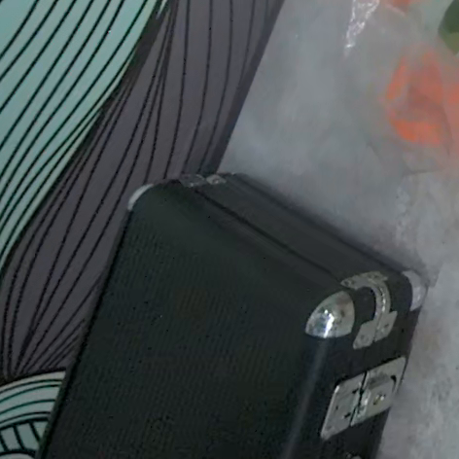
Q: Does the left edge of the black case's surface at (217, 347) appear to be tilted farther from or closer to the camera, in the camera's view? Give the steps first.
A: Normal (right, down, forward): [-0.86, 0.05, -0.50]
Result: Farther from the camera.
